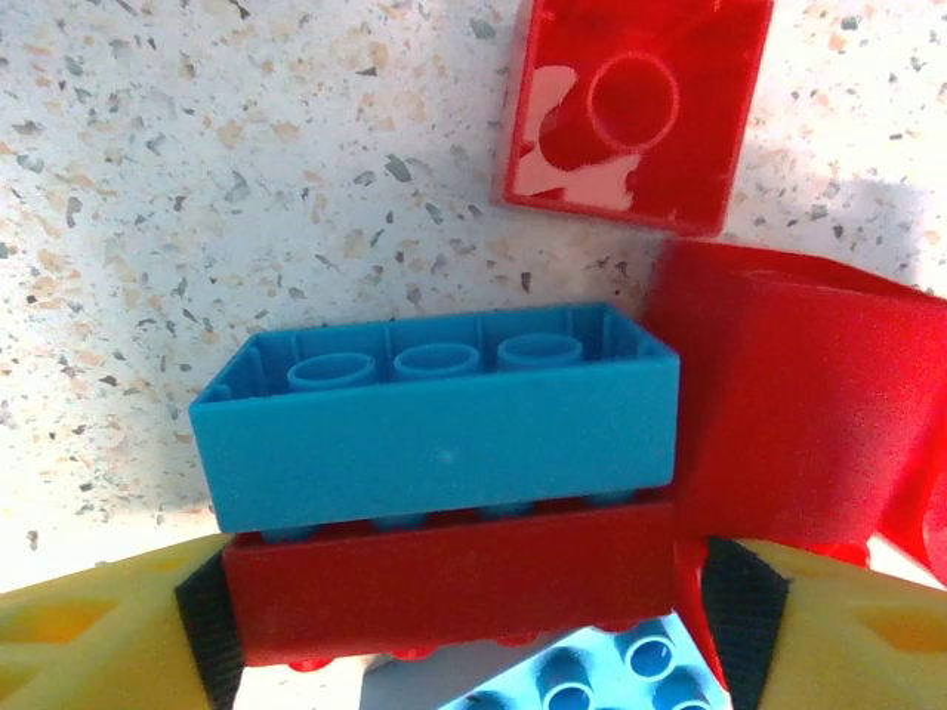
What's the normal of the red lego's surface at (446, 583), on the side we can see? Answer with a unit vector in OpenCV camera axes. (0.09, 0.24, -0.97)
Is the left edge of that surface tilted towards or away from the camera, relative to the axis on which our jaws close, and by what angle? towards by 6 degrees
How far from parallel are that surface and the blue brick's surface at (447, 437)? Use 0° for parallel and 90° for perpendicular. 0 degrees
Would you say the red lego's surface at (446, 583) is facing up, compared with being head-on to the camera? nope
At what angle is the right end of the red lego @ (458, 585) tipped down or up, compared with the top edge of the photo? up by 8 degrees
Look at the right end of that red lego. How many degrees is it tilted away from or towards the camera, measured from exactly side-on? 0 degrees
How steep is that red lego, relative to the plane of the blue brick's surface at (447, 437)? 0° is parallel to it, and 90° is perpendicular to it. 0 degrees
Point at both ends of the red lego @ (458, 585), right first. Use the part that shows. (682, 554) and (222, 615)
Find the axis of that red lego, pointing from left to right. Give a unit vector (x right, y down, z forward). (0.99, -0.11, 0.07)
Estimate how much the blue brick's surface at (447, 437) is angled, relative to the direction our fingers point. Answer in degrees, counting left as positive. -7
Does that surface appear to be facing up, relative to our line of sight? nope
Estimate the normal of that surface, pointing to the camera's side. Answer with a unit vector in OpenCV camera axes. (0.09, 0.24, -0.97)
